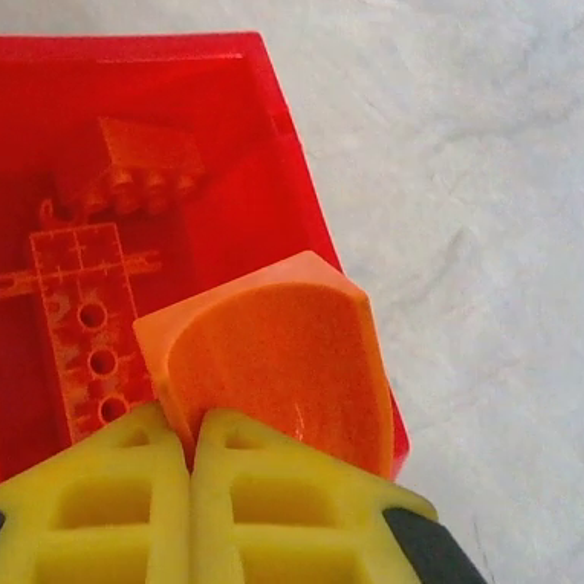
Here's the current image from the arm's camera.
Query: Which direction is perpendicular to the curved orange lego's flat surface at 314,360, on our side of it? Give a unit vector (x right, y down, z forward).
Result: [0.24, 0.23, -0.94]
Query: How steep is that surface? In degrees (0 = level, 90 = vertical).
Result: 32°
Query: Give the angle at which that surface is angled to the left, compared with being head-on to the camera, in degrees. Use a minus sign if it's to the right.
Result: -16
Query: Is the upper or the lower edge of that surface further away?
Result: The lower edge
